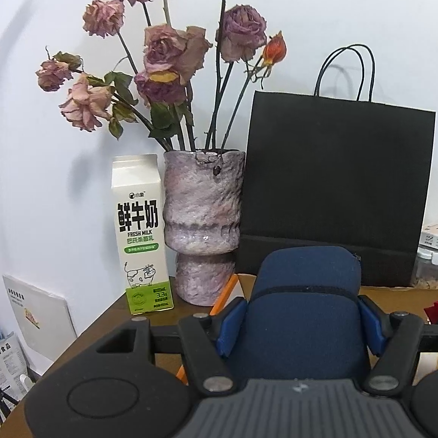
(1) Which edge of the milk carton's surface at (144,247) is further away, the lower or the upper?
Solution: The lower edge.
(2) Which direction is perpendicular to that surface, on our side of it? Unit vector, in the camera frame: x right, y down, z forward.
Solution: (0.31, 0.23, -0.92)
